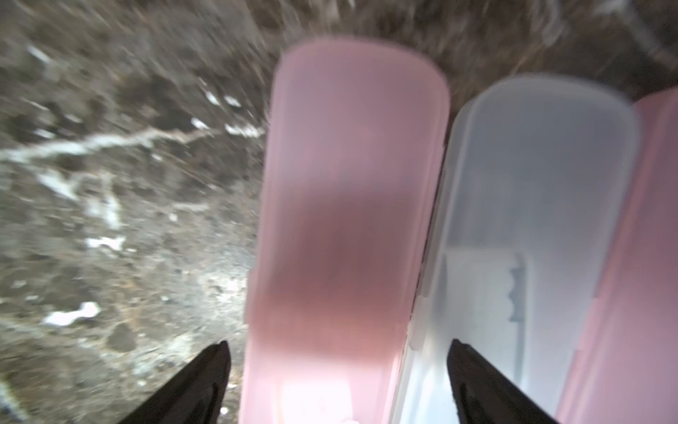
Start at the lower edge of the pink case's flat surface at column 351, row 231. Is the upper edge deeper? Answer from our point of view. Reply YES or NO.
NO
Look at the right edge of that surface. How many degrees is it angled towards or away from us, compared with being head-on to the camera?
3 deg away
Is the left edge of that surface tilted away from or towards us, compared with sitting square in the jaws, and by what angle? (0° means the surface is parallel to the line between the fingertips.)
0 deg
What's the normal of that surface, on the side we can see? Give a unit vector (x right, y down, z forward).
(0.01, 0.12, -0.99)
